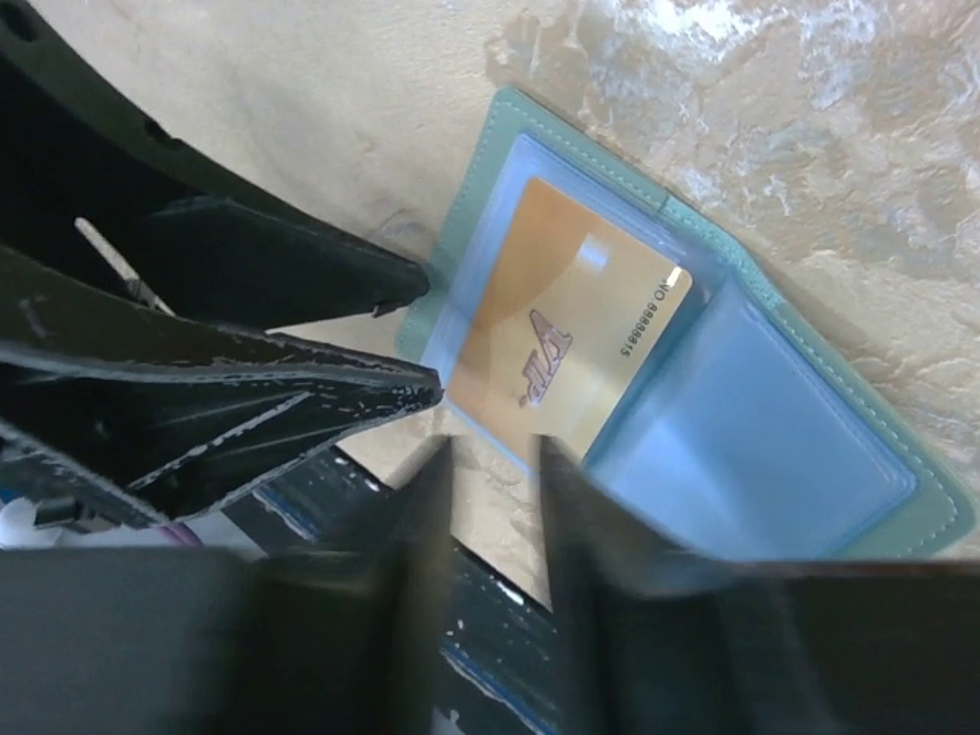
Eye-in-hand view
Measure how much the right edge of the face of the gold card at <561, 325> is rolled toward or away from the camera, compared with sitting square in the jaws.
toward by 35 degrees
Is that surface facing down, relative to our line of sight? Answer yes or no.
yes
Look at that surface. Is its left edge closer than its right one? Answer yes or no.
no
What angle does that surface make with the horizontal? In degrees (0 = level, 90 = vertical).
3 degrees
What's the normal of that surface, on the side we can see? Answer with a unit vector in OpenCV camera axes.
(-0.60, 0.31, -0.74)
